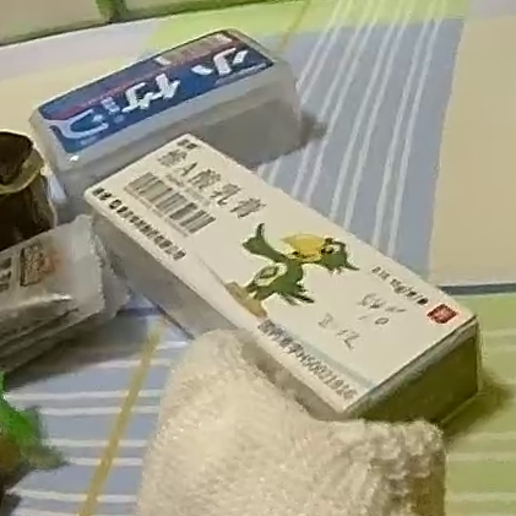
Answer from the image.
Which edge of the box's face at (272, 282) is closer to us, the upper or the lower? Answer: The lower edge
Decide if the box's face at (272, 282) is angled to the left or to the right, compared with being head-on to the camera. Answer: To the left
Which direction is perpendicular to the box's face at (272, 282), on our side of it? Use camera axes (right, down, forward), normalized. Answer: x=-0.22, y=-0.76, z=-0.61
